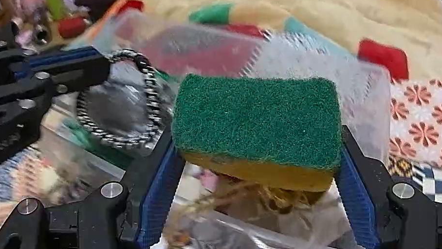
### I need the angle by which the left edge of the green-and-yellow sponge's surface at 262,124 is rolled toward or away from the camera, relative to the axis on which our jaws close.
4° away

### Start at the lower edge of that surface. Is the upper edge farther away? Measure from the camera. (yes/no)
yes

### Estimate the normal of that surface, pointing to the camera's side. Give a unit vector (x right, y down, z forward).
x=-0.16, y=-0.46, z=-0.87

